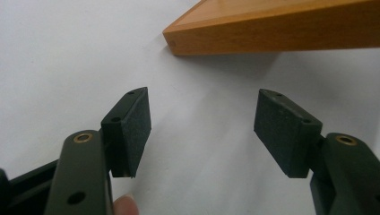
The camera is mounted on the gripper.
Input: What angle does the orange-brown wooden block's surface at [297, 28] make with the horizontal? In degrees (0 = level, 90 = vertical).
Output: 90 degrees
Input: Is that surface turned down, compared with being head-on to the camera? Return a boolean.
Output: true
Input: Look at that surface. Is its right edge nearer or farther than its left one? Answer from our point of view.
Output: nearer
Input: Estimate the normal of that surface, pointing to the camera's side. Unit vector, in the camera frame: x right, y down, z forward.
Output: (-0.62, 0.65, -0.45)
